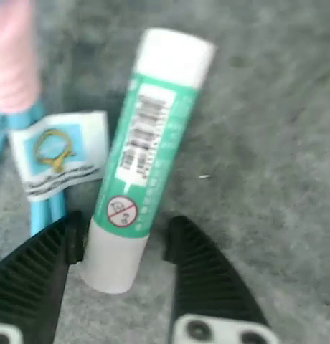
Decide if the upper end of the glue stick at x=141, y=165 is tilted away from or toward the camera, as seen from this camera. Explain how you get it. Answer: Ends: upper x=183, y=32; lower x=101, y=292
Axis, lower to upper (right, down, forward): (0.31, -0.90, -0.30)
Result: toward
